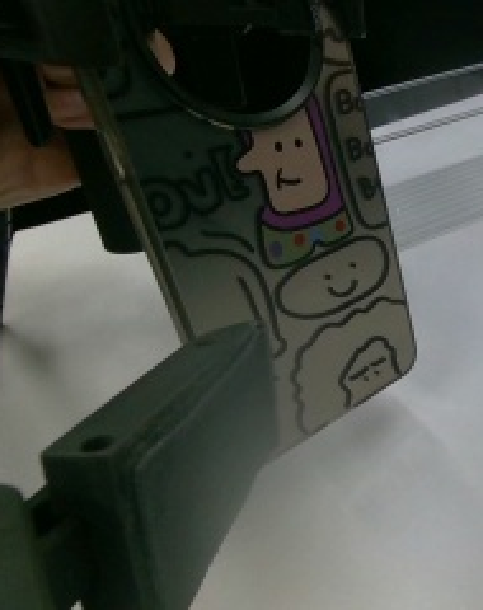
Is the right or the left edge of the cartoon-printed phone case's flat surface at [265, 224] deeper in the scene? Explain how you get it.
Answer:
Normal (right, down, forward): x=0.35, y=0.18, z=-0.92
Result: Right
